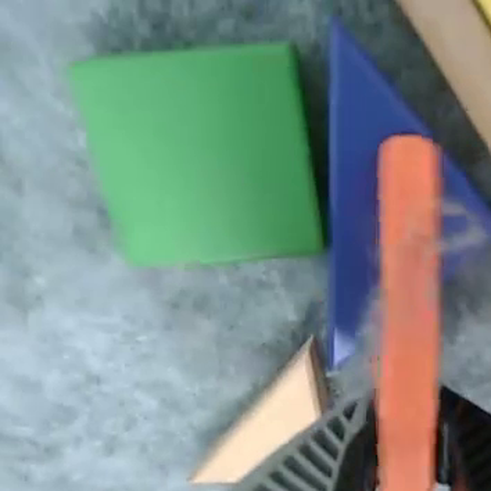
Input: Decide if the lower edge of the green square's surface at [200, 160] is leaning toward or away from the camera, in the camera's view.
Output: away from the camera
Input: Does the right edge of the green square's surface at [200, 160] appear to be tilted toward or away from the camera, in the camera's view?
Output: toward the camera
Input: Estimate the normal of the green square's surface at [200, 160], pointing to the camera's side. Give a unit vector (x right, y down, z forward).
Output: (-0.20, 0.33, -0.92)
